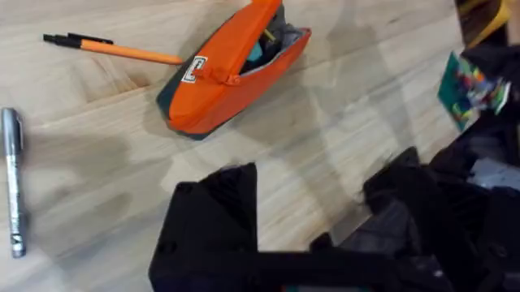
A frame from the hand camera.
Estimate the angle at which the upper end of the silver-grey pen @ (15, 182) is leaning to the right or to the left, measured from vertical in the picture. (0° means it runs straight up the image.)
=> 1° left
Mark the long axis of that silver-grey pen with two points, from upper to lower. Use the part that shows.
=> (14, 108) and (17, 257)
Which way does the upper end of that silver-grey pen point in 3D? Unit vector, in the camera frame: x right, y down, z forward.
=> (-0.04, -1.00, 0.03)
